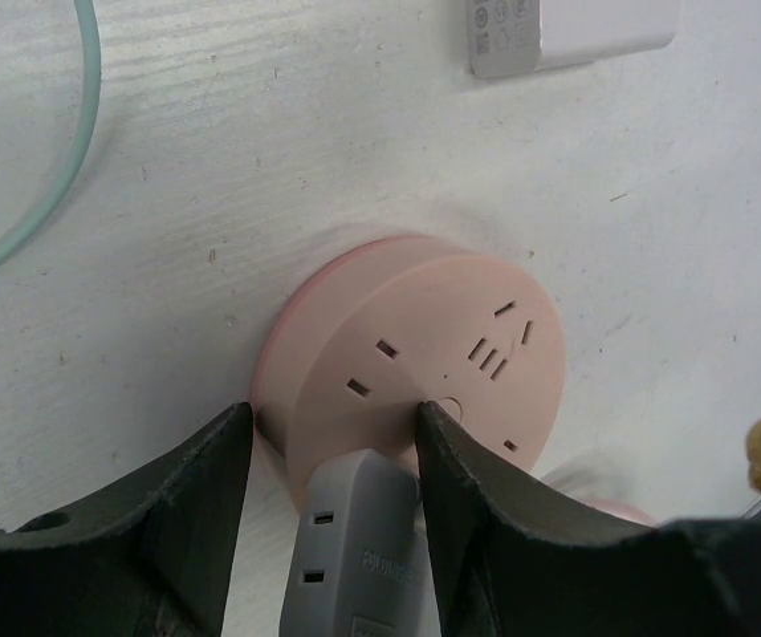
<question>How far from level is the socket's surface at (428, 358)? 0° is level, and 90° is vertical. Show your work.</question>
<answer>Normal (right, down, forward): x=0.47, y=0.31, z=-0.83
Up: x=0.49, y=0.31, z=-0.82
Result: 1°</answer>
